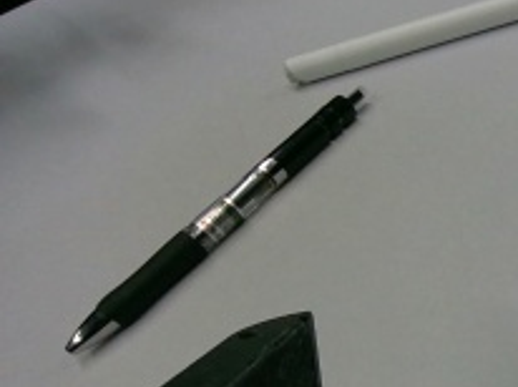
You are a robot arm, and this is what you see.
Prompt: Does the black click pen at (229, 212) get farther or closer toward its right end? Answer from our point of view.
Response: farther

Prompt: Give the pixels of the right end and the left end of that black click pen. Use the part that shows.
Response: (362, 94) and (72, 351)

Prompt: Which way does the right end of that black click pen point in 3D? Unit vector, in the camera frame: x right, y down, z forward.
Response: [0.69, -0.68, 0.23]

